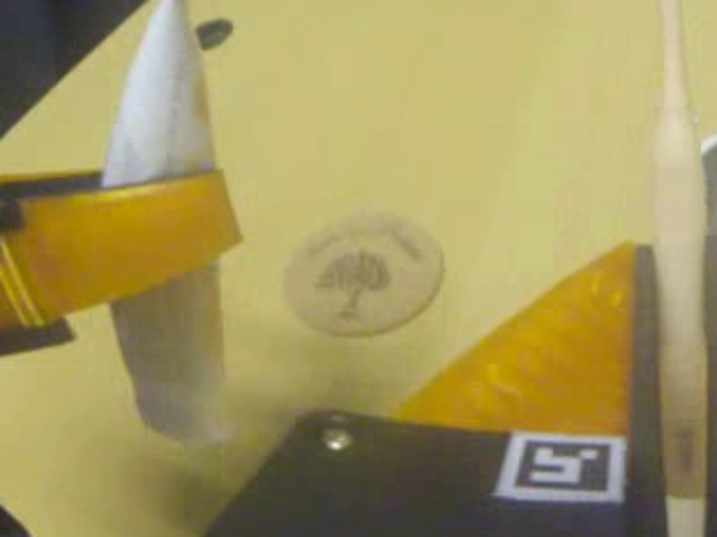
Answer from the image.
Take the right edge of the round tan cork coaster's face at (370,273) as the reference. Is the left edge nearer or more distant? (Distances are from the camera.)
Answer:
More distant.
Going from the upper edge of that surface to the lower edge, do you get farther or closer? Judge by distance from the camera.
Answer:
Closer.
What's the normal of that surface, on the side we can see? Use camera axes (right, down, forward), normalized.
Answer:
[-0.33, -0.56, -0.76]
